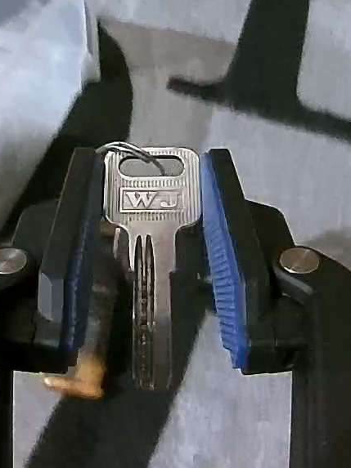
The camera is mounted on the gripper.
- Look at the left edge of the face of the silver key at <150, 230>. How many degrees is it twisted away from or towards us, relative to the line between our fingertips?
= 2 degrees towards us
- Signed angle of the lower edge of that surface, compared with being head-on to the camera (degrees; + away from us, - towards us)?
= -13
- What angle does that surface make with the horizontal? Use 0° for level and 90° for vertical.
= 16 degrees
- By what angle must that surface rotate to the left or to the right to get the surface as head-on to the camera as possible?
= Turn it 3 degrees to the left
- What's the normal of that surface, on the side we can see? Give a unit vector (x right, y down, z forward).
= [0.10, -0.22, -0.97]
